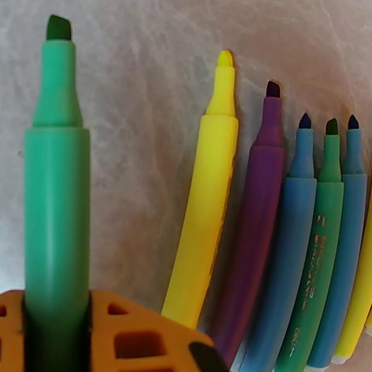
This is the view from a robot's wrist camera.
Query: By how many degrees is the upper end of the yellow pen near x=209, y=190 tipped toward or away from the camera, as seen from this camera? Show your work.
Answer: Ends: upper x=225, y=50; lower x=175, y=325
Axis, lower to upper (right, down, forward): x=0.17, y=-0.99, z=-0.01
Result: toward the camera by 1°
